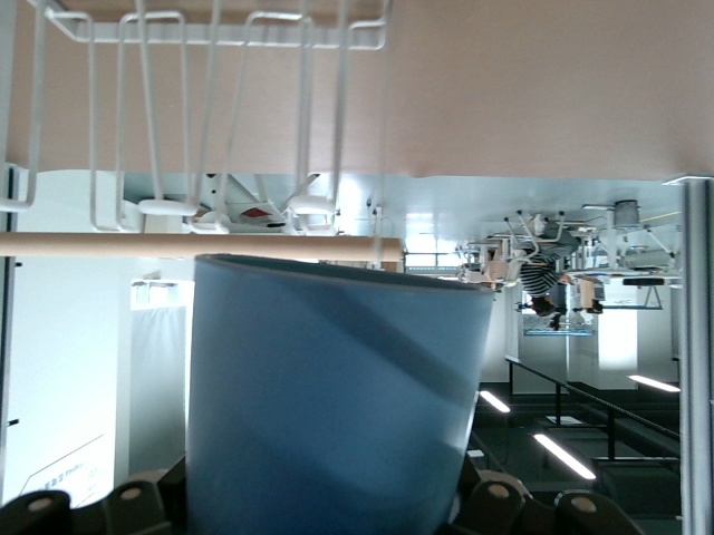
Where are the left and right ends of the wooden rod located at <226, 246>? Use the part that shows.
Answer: <0, 243> and <402, 249>
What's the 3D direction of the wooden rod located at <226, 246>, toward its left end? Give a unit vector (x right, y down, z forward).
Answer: x=-1.00, y=-0.02, z=0.00
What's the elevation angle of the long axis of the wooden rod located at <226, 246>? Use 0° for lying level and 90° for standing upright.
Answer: 1°
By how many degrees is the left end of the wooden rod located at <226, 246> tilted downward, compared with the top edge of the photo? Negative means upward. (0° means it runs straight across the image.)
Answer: -1
